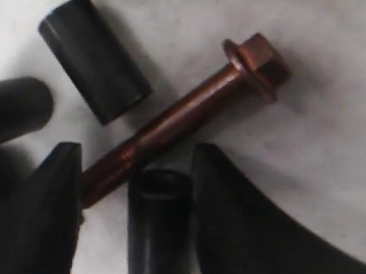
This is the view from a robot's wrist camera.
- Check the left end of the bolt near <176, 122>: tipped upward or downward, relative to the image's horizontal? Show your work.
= Ends: left <76, 196>; right <276, 49>
Result: down
